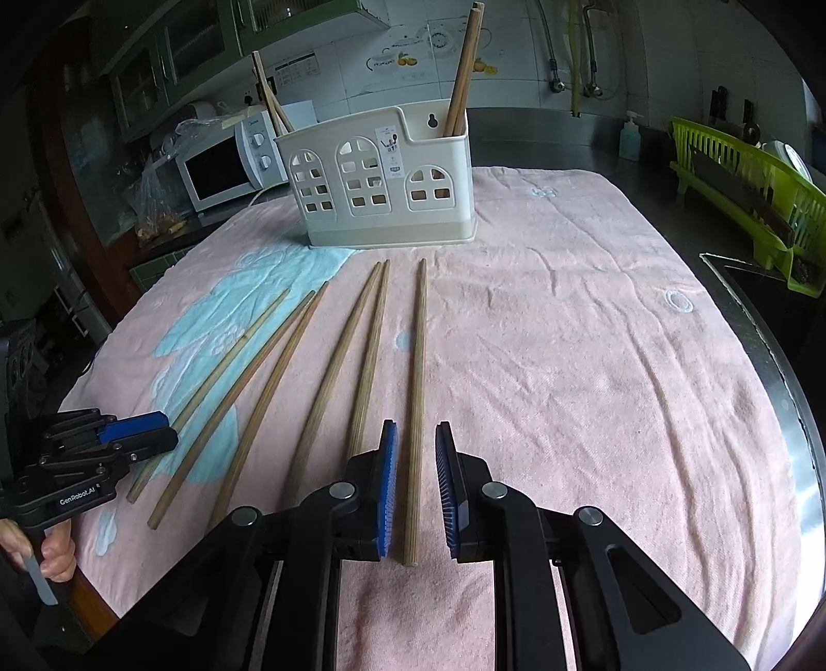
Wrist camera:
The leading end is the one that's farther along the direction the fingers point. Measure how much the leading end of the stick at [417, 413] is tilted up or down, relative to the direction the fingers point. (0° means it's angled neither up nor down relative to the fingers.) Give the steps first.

Ends: upper [422, 259]; lower [410, 566]
Axis, lower to upper (right, down, forward): x=0.04, y=-0.69, z=0.72
Fingers: x=-0.01, y=-0.21, z=0.98
Result: Up by 32 degrees

